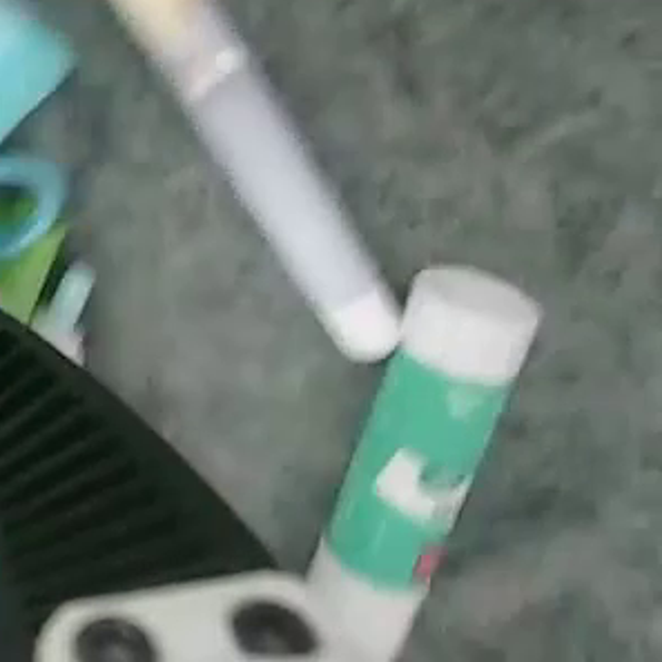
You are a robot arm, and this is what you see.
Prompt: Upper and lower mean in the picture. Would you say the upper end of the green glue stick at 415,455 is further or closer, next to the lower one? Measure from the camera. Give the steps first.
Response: Ends: upper 486,273; lower 342,645
Axis, lower to upper (right, down, forward): [0.30, -0.86, -0.42]
Result: closer

